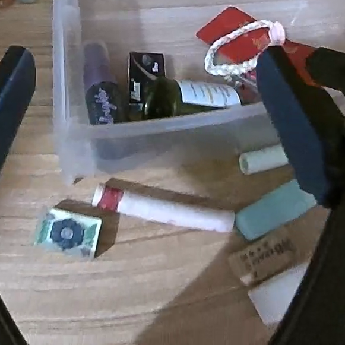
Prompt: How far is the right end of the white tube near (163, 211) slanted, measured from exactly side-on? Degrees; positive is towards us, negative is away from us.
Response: -7

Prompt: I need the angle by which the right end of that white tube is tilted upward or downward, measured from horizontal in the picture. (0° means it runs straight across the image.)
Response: Downward by 12°

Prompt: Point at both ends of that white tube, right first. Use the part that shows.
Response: (233, 223) and (93, 193)

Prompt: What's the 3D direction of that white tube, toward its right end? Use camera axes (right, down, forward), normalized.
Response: x=0.97, y=0.24, z=0.11

